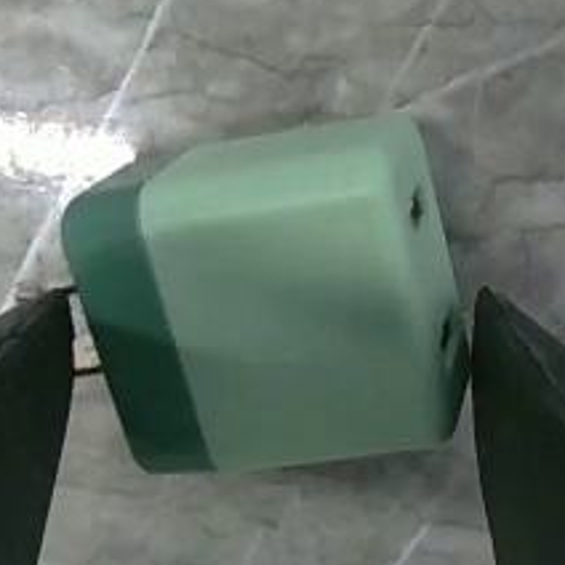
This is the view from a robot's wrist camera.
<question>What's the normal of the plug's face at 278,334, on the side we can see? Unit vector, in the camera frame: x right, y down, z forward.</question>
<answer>x=-0.13, y=0.43, z=-0.90</answer>
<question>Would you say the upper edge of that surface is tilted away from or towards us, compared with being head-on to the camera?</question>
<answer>towards</answer>
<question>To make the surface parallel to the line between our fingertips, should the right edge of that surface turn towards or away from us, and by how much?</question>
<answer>turn it 6° away from us</answer>
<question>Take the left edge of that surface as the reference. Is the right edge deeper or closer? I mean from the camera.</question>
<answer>closer</answer>
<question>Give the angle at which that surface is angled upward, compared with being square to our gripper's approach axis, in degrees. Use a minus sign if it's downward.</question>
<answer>30</answer>
